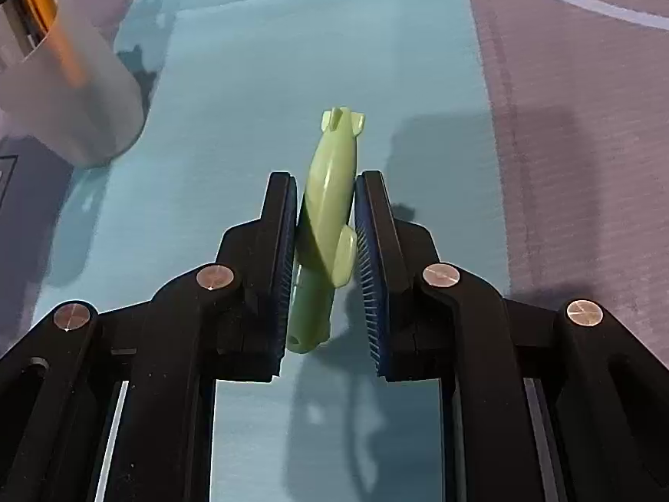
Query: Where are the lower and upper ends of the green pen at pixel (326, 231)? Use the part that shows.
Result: (308, 355) and (344, 107)
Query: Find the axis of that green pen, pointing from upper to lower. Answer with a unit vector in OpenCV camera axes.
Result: [-0.14, 0.99, 0.08]
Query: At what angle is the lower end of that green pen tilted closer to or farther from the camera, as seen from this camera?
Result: 2 degrees farther from the camera
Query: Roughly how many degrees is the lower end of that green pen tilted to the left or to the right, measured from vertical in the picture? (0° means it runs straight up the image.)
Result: 8 degrees to the left
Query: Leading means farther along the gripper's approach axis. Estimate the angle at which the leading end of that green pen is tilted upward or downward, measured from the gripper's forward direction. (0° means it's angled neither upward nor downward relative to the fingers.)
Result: 57 degrees upward
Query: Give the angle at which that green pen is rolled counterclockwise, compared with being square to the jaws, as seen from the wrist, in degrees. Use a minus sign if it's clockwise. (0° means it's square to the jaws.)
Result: -10
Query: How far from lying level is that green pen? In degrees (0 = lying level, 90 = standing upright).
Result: 18 degrees
